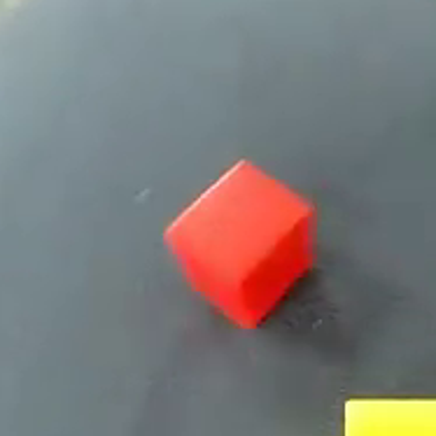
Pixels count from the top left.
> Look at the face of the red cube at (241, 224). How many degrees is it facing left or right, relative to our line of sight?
10° left.
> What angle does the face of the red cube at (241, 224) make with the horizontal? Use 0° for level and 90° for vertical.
1°.
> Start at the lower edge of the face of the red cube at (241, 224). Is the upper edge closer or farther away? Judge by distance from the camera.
Farther away.
